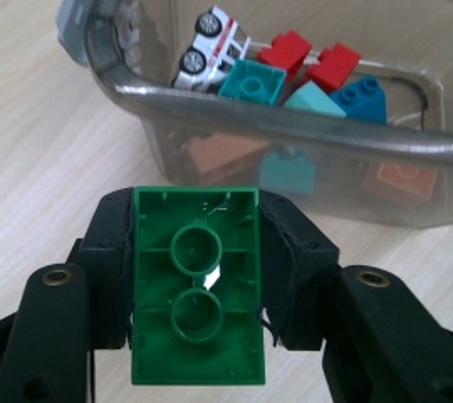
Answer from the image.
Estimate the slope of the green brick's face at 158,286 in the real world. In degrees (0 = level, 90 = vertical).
5°

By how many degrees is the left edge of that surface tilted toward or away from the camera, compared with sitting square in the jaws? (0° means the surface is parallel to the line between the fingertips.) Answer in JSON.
{"direction": "toward", "degrees": 2}

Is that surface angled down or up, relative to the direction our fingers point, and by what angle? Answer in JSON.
{"direction": "up", "degrees": 32}

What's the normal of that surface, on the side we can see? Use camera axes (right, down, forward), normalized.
[0.20, -0.24, -0.95]

